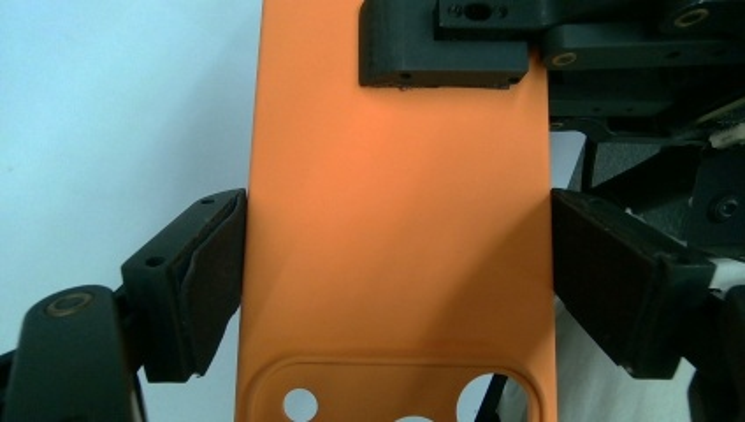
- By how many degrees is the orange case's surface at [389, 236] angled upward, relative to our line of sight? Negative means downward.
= 6
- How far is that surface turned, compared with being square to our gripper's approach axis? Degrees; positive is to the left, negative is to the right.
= 0
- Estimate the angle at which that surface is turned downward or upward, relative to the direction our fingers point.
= 28 degrees up
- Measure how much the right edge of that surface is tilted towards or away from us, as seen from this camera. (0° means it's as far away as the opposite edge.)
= 3 degrees away
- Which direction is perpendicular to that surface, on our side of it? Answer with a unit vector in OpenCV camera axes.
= [0.01, -0.18, -0.98]
